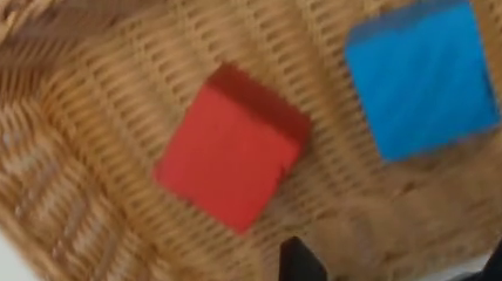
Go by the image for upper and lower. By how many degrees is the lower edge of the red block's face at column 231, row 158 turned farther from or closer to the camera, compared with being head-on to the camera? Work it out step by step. Normal (right, down, forward): x=-0.14, y=0.29, z=-0.95
Result: Farther from the camera by 19 degrees.
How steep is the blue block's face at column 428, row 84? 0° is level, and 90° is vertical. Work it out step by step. Normal (right, down, forward): x=-0.22, y=0.40, z=-0.89
Up: x=-0.21, y=0.33, z=-0.92
Result: 4 degrees.
